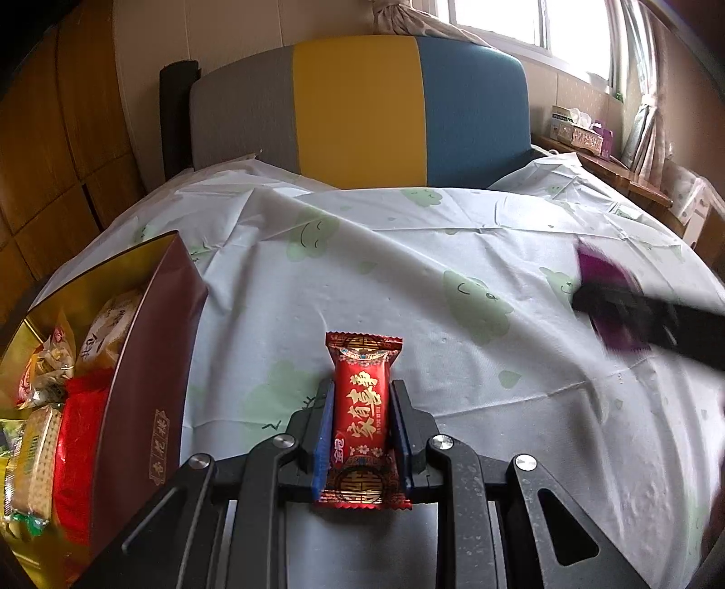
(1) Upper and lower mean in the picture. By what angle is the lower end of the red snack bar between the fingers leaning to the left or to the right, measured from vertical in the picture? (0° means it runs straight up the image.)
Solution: 0 deg
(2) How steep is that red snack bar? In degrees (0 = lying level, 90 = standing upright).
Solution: 4 deg
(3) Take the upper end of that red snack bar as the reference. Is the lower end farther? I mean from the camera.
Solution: no
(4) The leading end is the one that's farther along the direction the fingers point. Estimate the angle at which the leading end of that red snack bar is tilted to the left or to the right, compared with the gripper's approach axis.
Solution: 0 deg
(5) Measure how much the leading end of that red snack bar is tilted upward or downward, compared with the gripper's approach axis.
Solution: upward by 35 deg
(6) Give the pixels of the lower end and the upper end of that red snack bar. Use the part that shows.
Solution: (361, 510) and (361, 331)
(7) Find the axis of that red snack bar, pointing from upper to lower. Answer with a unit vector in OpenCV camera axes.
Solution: (0.01, 0.72, -0.69)
